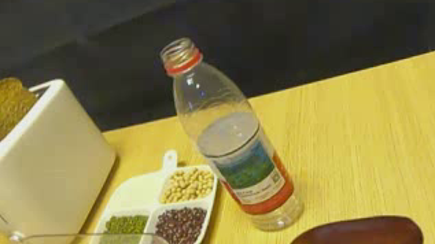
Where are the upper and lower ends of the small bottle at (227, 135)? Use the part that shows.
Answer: (172, 42) and (287, 227)
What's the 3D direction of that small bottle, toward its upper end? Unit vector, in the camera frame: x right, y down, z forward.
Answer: x=-0.44, y=-0.83, z=-0.35
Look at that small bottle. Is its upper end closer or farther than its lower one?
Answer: closer
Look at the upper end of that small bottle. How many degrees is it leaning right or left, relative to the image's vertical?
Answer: 32 degrees left
